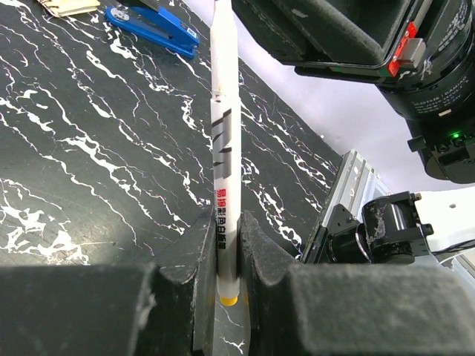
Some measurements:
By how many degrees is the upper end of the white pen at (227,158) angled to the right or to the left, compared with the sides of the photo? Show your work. Ends: upper (223,0); lower (230,305)
Result: to the left by 1°
